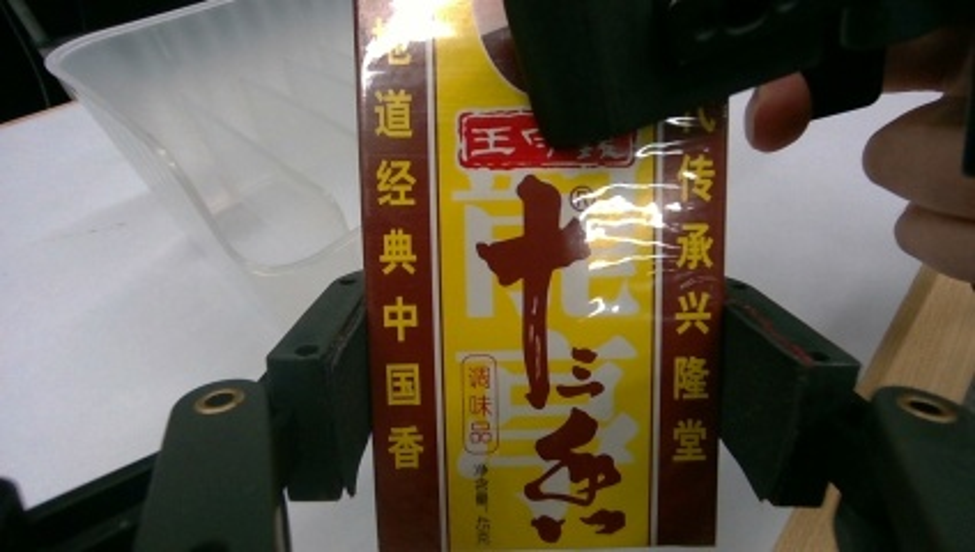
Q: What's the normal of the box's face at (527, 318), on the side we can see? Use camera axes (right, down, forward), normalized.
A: x=-0.01, y=0.10, z=-0.99
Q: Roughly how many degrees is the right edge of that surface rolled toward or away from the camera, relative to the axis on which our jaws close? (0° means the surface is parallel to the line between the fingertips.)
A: Toward the camera by 1 deg.
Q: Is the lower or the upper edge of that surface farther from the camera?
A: The lower edge.
